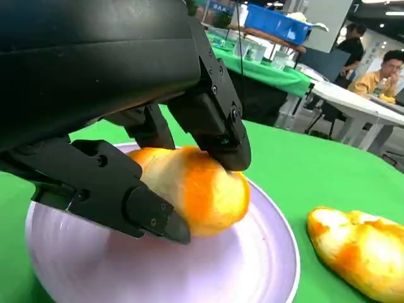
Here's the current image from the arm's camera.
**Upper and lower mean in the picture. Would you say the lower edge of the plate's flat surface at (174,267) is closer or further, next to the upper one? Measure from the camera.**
Closer.

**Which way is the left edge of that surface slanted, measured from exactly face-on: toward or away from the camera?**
Toward.

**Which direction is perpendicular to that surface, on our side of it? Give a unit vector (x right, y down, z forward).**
(0.27, -0.86, -0.44)

